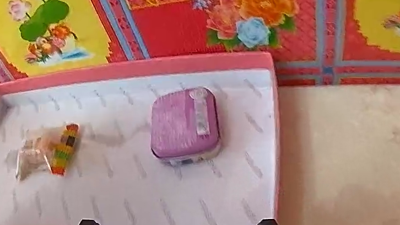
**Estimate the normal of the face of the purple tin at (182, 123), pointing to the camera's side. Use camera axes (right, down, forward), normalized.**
(-0.25, -0.65, -0.72)

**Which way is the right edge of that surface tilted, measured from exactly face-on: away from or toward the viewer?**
Toward

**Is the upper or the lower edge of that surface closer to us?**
Lower

